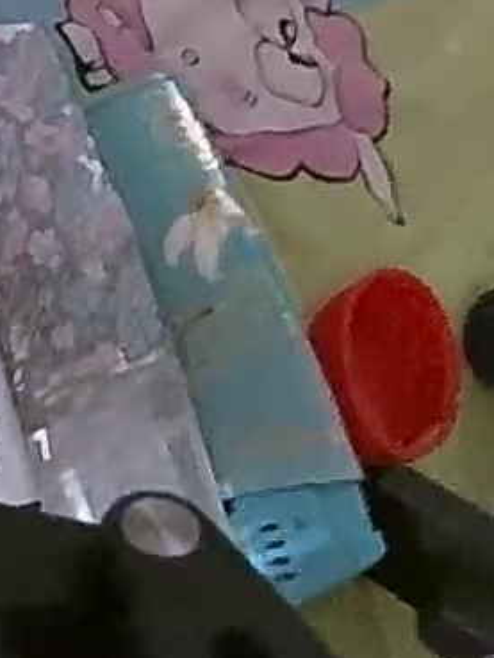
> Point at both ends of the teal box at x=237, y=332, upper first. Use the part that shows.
x=125, y=74 and x=323, y=594
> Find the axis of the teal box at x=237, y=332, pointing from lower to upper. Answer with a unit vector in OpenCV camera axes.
(-0.40, -0.87, 0.27)
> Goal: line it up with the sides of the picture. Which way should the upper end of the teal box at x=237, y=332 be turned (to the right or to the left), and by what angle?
turn it to the right by 21°
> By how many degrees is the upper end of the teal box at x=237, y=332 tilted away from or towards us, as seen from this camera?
away from us by 17°
